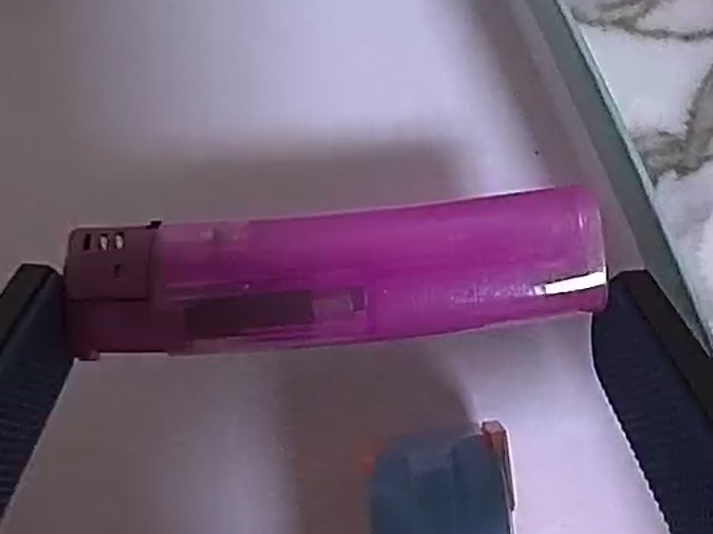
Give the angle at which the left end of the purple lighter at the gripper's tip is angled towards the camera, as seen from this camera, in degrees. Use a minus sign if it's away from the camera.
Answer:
-2
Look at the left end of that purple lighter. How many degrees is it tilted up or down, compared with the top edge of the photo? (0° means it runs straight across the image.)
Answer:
6 degrees down
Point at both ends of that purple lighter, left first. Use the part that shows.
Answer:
column 64, row 303 and column 604, row 242
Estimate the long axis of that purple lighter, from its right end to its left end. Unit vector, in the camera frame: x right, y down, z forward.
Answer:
[-0.99, 0.12, 0.00]
